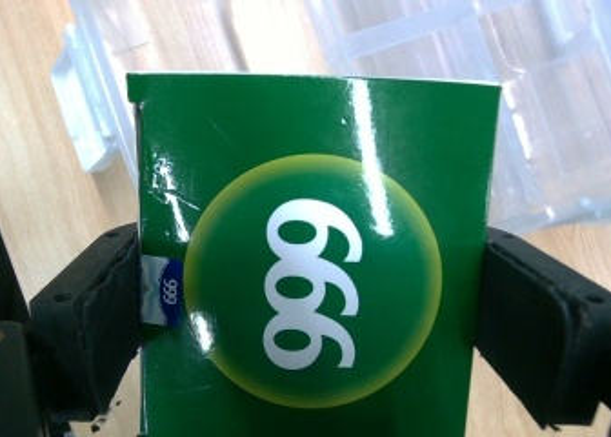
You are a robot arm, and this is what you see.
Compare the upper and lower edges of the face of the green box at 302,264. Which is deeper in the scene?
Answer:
Lower
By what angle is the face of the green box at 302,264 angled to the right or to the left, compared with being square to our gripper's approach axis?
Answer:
1 degree left
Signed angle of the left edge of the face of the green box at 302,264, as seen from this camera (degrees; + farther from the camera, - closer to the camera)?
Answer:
-4
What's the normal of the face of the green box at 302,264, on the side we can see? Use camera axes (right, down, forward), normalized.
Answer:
x=0.08, y=0.11, z=-0.99
